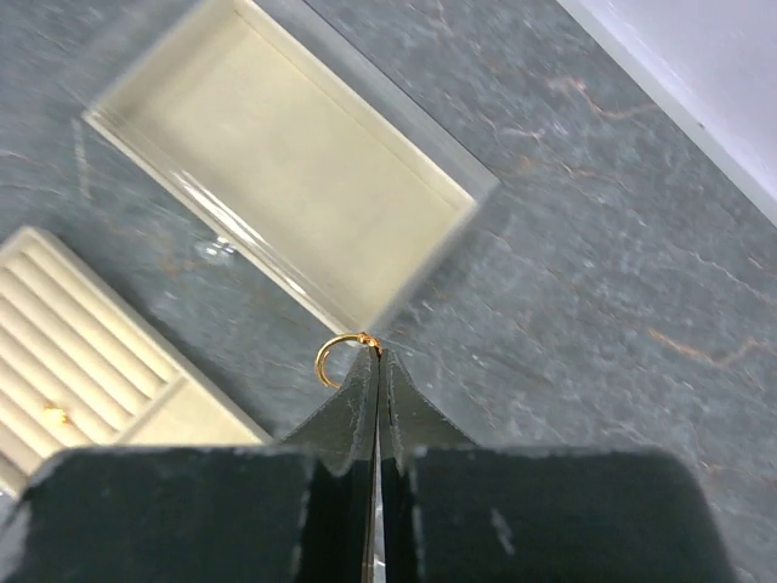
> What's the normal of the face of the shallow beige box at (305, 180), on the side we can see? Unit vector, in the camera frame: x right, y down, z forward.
[0.14, -0.06, -0.99]
